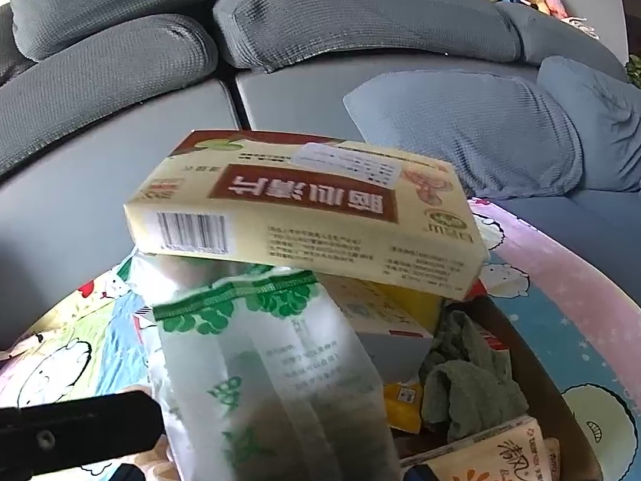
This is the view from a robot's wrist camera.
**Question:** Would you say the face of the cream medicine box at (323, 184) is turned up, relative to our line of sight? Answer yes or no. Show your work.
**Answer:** Normal (right, down, forward): [0.12, -0.80, -0.59]
Result: Yes

